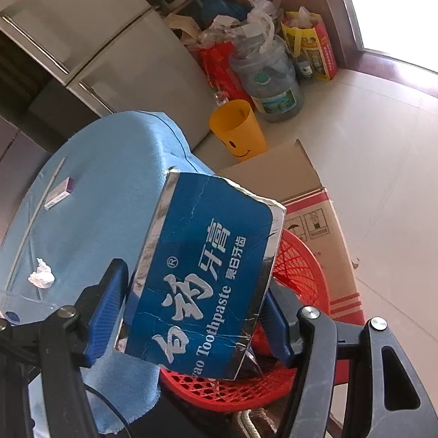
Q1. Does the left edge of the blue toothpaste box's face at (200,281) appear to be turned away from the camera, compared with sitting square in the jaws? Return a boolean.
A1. True

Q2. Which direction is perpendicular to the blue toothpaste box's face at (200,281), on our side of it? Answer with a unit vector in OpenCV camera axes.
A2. [0.00, -0.18, -0.98]

